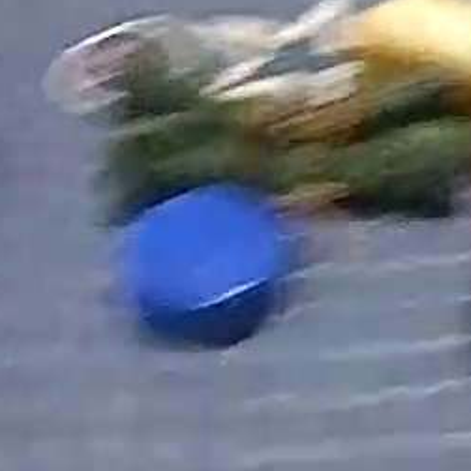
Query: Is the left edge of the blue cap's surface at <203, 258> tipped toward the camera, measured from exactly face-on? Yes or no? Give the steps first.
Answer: Normal (right, down, forward): [-0.13, -0.68, -0.73]
Result: no
